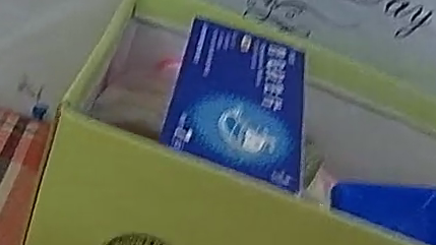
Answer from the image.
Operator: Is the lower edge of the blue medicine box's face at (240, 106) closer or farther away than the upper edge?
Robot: closer
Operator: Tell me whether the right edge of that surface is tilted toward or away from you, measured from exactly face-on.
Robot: away
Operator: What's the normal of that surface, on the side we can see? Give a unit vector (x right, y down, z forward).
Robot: x=0.27, y=-0.76, z=-0.59
